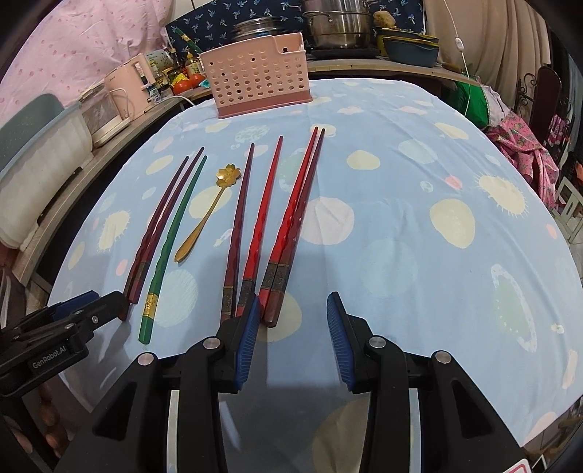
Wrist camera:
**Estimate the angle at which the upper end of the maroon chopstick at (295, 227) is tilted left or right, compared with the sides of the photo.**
16° right.

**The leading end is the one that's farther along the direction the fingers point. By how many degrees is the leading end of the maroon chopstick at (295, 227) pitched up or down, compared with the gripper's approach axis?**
39° up.

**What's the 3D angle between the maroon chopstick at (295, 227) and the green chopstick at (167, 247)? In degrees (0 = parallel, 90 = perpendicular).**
16°.

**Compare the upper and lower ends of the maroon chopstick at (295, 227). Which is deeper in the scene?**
Upper.

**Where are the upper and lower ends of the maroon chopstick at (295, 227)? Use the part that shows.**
(324, 128) and (267, 327)

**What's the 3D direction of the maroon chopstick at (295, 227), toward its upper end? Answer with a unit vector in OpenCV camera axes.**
(0.22, -0.77, 0.60)

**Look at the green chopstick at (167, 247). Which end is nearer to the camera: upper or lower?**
Lower.

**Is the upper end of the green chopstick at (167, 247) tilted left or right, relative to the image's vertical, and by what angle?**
18° right.

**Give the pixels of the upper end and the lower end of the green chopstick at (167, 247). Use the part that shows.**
(206, 155) and (143, 343)

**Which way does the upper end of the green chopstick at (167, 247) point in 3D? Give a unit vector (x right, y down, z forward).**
(-0.04, -0.76, 0.65)

